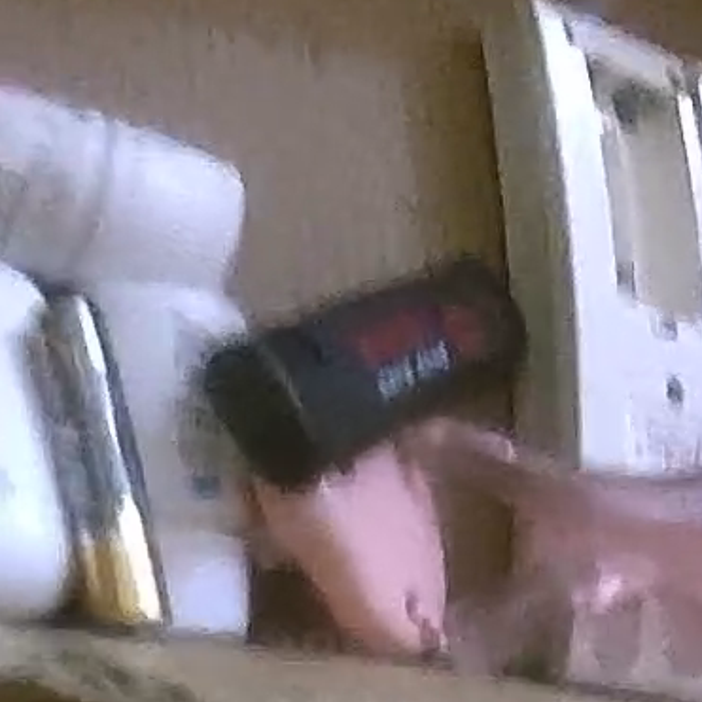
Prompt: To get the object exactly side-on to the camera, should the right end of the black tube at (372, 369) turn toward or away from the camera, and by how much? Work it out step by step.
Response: Ends: right (518, 300); left (226, 443)
Axis, left to right (right, down, forward): x=0.48, y=-0.24, z=0.85
Result: Turn it toward the camera by 60 deg

